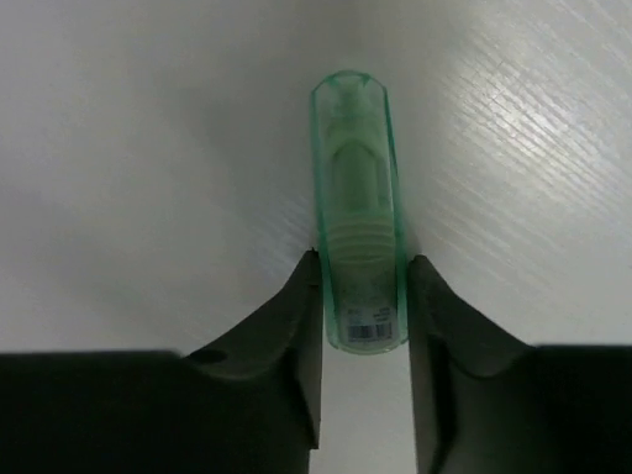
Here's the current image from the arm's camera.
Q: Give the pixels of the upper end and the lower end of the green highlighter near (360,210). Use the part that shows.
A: (348,70) and (372,353)
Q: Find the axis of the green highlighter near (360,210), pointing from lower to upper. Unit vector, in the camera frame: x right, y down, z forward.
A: x=-0.10, y=-0.96, z=-0.25
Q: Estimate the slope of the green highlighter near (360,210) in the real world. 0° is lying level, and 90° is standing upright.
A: 13 deg.
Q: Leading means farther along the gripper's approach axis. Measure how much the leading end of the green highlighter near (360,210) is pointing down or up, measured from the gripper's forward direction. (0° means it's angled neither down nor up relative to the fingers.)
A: Up by 51 deg.
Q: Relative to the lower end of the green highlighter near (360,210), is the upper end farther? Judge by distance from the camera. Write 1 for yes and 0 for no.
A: 0
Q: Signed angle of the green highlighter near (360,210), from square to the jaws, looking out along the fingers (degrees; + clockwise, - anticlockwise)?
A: -6
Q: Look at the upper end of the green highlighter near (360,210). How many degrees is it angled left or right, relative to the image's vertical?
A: Left by 5 deg.
